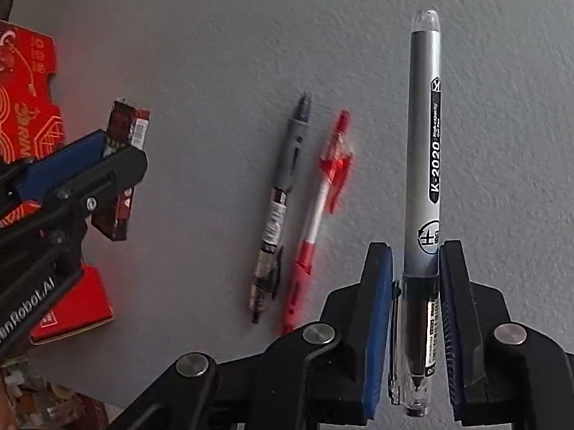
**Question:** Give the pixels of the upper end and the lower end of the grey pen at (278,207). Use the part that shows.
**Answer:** (304,92) and (259,324)

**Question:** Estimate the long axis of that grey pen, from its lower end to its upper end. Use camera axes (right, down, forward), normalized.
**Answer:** [0.20, -0.95, -0.25]

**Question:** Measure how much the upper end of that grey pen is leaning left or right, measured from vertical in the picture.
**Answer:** 11° right

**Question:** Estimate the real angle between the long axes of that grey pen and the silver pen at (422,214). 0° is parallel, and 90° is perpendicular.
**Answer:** 14°

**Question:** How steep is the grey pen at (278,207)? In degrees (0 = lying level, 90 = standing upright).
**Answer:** 2°

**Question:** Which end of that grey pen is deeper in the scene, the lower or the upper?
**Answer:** the lower end

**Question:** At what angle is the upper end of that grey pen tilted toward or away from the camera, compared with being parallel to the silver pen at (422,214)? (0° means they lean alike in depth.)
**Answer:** 9° toward the camera

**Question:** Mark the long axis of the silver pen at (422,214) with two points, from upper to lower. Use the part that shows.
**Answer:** (427,10) and (415,416)

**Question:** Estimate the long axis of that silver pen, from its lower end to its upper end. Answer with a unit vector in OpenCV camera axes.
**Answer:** [0.02, -0.99, -0.10]

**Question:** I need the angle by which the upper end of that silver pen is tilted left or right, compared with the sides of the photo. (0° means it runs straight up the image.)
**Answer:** 2° right

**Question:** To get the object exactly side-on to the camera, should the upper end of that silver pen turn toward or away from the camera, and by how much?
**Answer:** turn it 7° away from the camera

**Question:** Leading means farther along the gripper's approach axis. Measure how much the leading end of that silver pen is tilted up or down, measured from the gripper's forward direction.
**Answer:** 71° up

